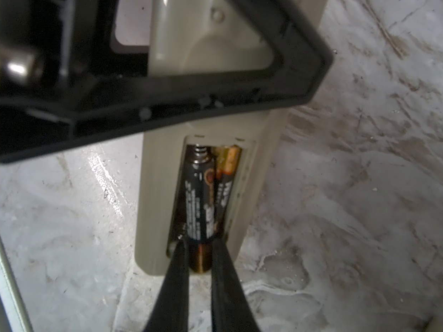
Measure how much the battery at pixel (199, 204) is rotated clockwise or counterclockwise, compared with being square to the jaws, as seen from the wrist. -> 0°
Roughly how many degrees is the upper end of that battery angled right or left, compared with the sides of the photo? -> 0°
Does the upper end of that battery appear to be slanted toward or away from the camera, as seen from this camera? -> Toward
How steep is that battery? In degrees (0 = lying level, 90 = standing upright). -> 19°
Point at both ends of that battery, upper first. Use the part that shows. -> (199, 145) and (200, 272)
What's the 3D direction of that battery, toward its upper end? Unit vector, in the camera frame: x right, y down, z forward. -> [0.02, -0.91, -0.42]
